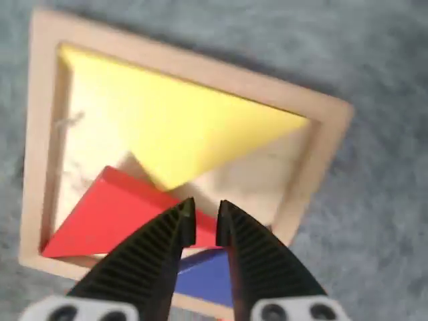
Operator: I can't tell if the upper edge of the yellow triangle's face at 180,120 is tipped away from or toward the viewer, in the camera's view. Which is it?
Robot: Toward.
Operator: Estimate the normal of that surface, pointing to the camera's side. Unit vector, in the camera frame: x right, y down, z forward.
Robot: (-0.04, 0.43, -0.90)
